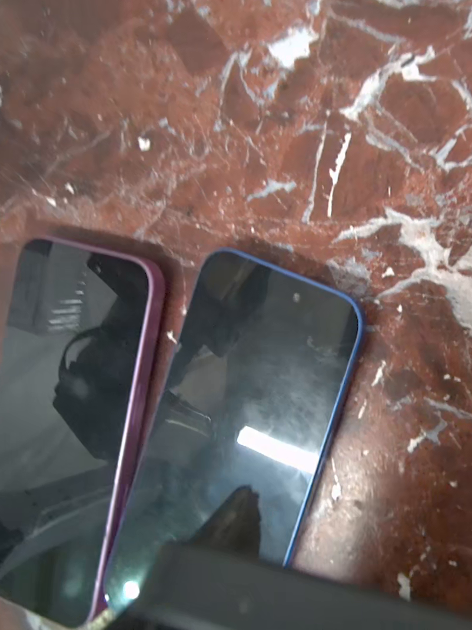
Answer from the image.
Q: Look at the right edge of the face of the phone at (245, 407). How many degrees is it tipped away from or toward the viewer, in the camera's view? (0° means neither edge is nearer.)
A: toward by 32 degrees
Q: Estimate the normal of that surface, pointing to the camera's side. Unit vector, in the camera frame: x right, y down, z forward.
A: [-0.55, 0.03, -0.83]
